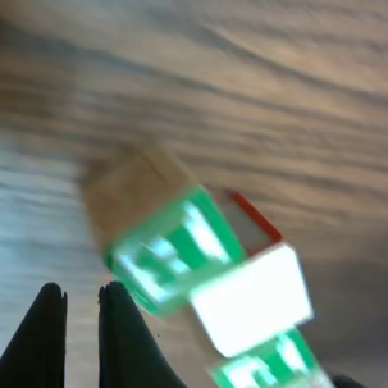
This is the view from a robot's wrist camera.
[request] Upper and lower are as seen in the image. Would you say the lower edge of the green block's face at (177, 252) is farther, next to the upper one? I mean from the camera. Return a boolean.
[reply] True
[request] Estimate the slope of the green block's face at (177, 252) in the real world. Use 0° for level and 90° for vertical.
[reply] 4°
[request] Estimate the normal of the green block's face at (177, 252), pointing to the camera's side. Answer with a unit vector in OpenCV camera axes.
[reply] x=0.39, y=0.45, z=-0.81
